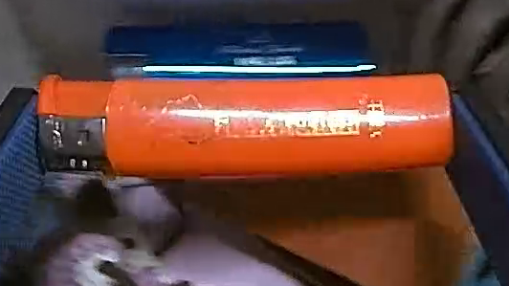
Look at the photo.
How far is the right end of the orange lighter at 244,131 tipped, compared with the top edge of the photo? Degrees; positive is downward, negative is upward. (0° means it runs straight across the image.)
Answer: -2
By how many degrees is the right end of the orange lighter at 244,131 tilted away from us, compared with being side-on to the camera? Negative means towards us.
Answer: 0
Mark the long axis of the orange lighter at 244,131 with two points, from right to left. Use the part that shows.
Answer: 453,117 and 34,129
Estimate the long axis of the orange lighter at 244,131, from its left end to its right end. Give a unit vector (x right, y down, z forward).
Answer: (1.00, -0.03, 0.02)
